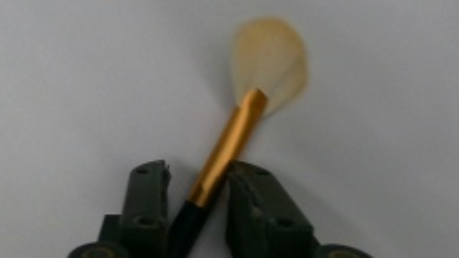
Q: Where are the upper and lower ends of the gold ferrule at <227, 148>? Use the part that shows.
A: <260, 90> and <195, 204>
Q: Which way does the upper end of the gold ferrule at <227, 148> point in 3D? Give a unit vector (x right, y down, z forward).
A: (0.47, -0.84, 0.26)
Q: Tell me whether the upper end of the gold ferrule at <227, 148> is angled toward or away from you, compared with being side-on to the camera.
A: away from me
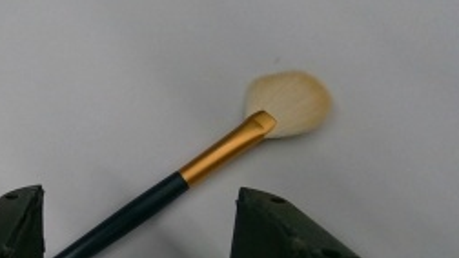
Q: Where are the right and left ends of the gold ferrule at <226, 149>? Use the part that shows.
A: <272, 116> and <184, 179>
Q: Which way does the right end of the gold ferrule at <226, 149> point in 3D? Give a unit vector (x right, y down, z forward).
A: (0.77, -0.55, 0.33)
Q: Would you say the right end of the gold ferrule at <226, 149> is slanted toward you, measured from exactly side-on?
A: no
